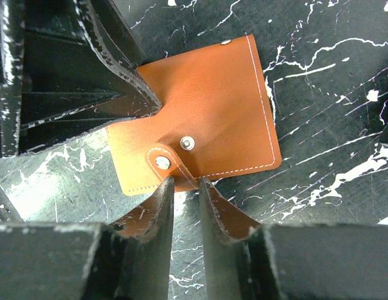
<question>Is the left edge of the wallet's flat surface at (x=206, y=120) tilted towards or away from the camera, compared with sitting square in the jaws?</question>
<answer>away from the camera</answer>
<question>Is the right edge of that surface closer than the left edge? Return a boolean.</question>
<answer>true</answer>
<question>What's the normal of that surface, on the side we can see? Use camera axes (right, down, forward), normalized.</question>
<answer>x=-0.21, y=0.05, z=-0.98</answer>
